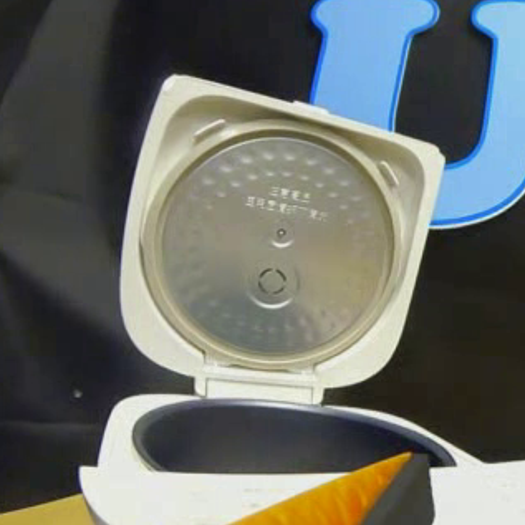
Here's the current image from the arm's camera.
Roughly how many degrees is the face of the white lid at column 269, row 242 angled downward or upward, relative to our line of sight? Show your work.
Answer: Normal (right, down, forward): [0.22, 0.21, -0.95]
Result: 10° down
